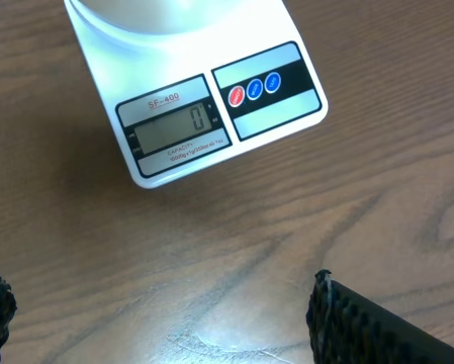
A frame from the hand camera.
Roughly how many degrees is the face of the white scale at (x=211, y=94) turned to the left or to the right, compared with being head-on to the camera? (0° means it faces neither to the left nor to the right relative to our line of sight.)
12 degrees right
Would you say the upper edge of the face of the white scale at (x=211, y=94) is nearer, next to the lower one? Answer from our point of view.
nope
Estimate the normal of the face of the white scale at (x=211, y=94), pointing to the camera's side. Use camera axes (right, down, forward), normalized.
(0.24, -0.08, -0.97)
